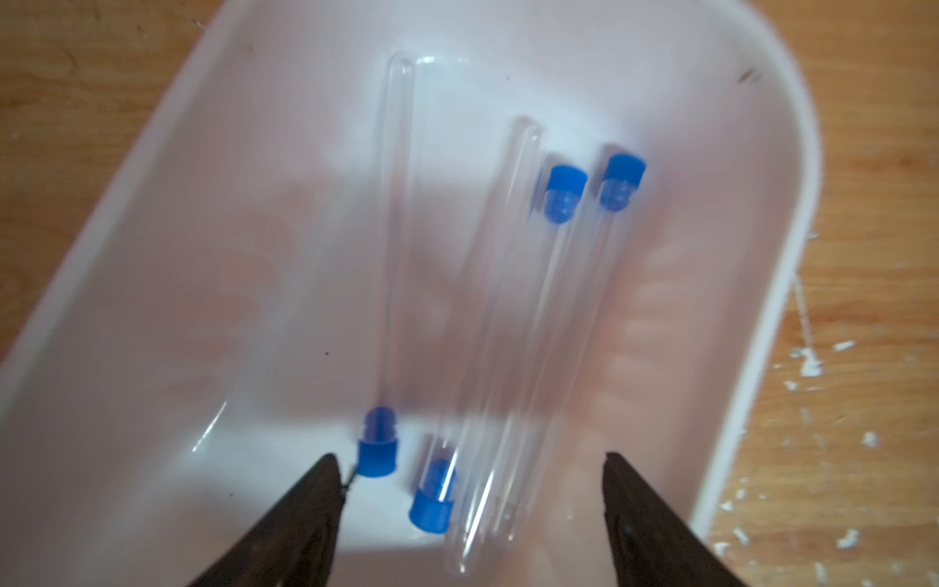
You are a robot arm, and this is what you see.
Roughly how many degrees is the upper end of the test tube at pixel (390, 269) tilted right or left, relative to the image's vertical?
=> Right by 3 degrees
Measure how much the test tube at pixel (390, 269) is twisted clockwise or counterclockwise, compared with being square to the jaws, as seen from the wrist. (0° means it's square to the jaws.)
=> Clockwise by 3 degrees
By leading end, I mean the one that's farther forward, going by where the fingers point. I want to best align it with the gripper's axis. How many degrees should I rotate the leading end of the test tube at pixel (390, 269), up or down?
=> Turn it down by 59 degrees
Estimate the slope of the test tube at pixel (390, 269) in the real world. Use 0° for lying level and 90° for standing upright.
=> 1 degree
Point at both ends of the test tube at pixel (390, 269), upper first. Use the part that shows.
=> (402, 54) and (378, 476)
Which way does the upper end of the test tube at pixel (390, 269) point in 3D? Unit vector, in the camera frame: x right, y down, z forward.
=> (0.04, -1.00, 0.05)
